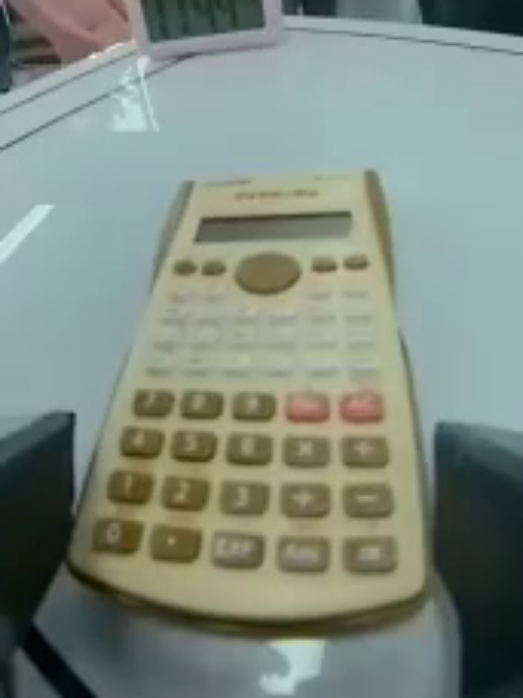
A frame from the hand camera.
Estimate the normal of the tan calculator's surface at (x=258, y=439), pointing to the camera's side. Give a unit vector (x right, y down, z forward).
[-0.09, -0.58, -0.81]
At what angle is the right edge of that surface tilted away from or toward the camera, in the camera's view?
Toward the camera by 6°
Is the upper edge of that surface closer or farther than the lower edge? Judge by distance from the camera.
Farther
